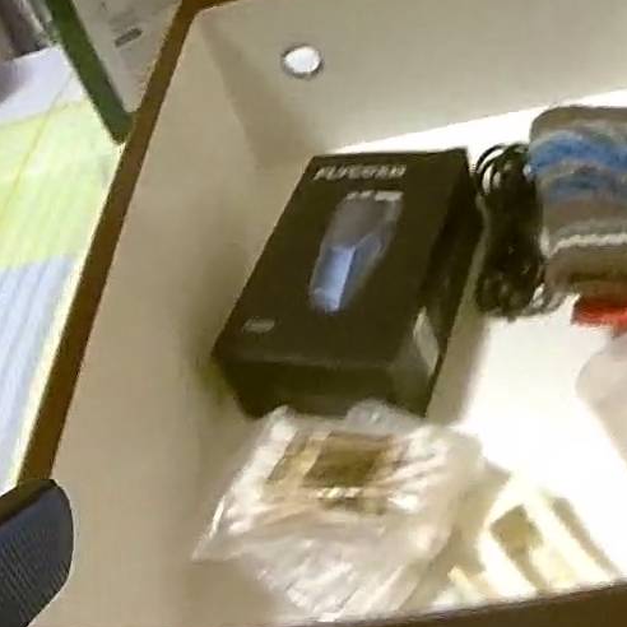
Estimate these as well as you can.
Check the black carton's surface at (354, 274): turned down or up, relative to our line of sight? Up.
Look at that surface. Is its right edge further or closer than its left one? Closer.
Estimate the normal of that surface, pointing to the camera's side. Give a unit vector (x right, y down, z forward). [-0.29, -0.65, -0.70]
